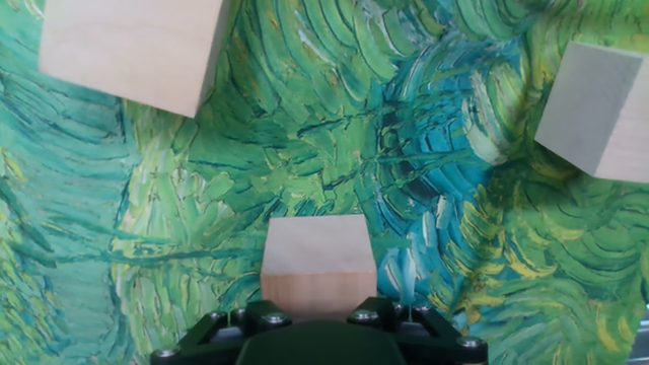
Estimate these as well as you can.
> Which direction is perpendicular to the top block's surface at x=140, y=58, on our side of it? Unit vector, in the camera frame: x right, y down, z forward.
[0.10, 0.41, -0.91]
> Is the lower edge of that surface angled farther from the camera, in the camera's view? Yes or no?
yes
